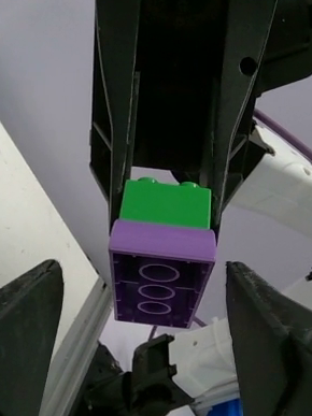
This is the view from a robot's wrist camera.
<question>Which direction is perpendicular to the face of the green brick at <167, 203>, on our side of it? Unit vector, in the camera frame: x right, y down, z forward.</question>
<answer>(0.04, -0.70, -0.72)</answer>
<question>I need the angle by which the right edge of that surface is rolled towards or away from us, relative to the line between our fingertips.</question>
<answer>3° away</answer>
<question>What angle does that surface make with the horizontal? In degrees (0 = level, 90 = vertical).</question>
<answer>59°</answer>
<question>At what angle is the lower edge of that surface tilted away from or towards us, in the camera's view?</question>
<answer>45° towards</answer>
